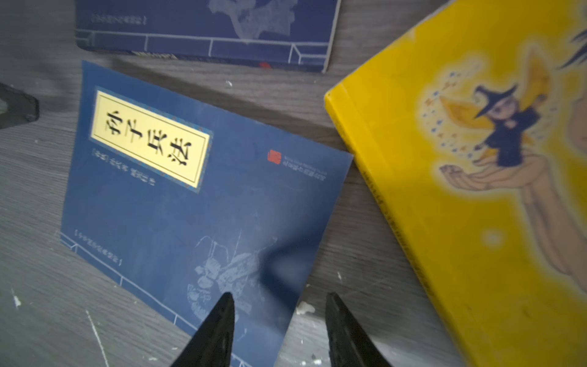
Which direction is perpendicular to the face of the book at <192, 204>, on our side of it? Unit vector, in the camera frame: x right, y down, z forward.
[-0.23, 0.05, -0.97]
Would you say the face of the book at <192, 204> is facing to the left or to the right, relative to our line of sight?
left
